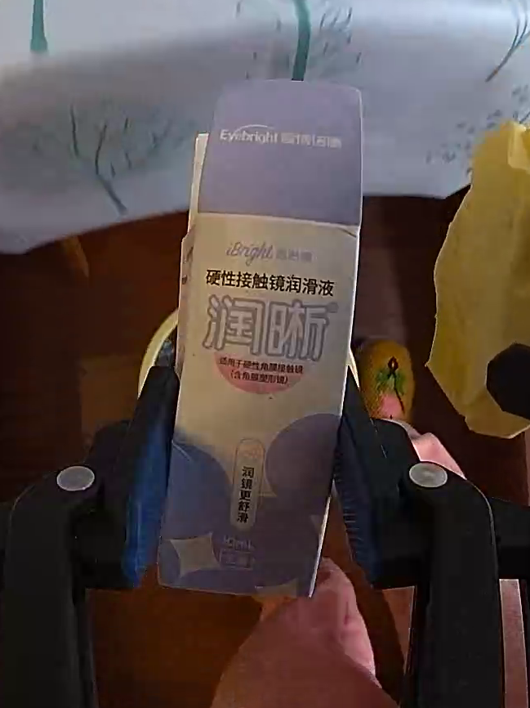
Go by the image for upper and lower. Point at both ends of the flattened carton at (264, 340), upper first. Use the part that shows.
(283, 81) and (240, 596)
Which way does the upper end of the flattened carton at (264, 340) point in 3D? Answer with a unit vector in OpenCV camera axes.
[0.08, -0.99, -0.08]
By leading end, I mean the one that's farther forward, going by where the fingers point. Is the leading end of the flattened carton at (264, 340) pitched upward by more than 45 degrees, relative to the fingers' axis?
yes
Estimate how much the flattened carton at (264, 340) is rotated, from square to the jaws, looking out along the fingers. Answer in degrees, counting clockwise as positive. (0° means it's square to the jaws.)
5
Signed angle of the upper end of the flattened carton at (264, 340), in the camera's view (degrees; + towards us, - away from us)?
4
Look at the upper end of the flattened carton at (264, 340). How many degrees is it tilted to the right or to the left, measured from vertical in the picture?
5 degrees right
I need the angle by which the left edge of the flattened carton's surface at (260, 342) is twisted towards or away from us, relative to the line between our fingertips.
8 degrees away
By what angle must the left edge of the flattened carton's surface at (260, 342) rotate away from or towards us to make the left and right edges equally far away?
turn it 5 degrees towards us
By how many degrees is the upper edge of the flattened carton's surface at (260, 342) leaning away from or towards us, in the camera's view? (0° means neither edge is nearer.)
3 degrees towards
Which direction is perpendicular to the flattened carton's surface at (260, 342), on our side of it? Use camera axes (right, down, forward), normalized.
[-0.08, 0.07, -0.99]
